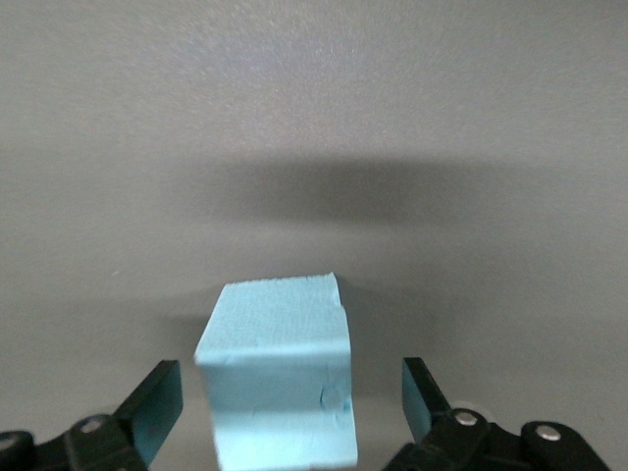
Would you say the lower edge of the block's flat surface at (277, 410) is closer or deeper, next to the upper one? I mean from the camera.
deeper
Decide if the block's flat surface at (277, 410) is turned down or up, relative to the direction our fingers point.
down
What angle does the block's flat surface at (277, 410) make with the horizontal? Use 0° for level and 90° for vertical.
1°
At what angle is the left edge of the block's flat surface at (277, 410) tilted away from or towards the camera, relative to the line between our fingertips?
towards by 1°
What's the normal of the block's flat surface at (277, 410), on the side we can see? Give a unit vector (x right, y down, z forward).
x=0.01, y=0.27, z=-0.96
